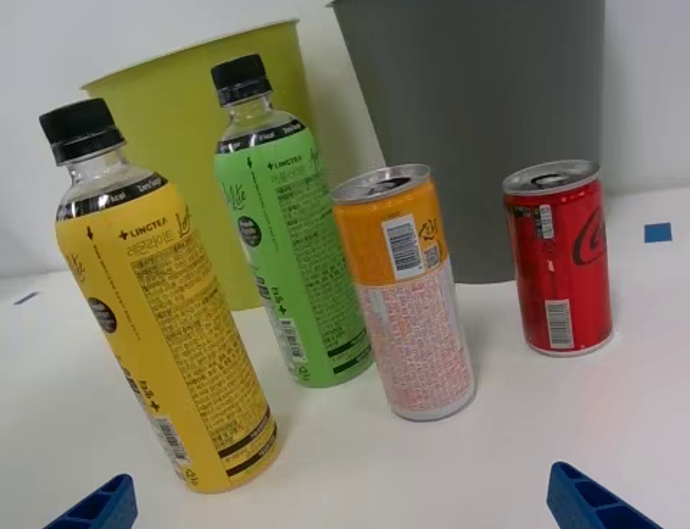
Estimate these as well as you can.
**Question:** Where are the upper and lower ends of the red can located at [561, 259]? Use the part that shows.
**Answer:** [550, 163] and [572, 354]

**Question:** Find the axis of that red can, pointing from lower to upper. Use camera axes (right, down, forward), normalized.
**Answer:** (-0.26, -0.91, -0.33)

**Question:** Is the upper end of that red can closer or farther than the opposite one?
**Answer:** Closer

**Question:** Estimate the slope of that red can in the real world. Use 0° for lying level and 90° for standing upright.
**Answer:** 89°

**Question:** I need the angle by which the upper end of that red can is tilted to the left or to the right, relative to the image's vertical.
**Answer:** To the left by 7°

